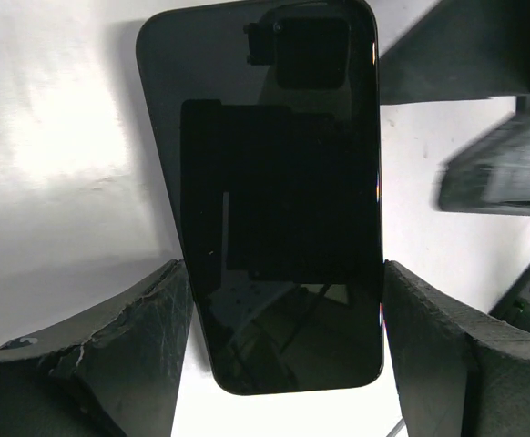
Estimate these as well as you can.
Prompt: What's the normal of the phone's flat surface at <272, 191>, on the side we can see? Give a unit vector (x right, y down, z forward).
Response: [-0.05, 0.27, -0.96]

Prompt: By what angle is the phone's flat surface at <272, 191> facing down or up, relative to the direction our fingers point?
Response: 34° up

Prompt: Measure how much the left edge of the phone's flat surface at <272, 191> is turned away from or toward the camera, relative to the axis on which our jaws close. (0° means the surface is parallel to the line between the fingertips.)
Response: 1° toward the camera

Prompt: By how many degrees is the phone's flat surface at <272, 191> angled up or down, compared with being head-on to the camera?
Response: 12° down

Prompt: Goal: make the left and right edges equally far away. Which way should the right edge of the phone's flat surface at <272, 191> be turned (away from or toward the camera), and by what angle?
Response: turn it 2° away from the camera

